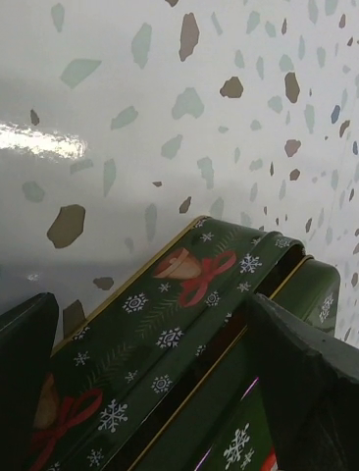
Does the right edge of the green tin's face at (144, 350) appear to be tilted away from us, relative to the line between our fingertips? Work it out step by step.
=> Normal (right, down, forward): x=-0.27, y=-0.78, z=-0.57
Line between the fingertips: x=1.00, y=0.01, z=0.04
Result: no
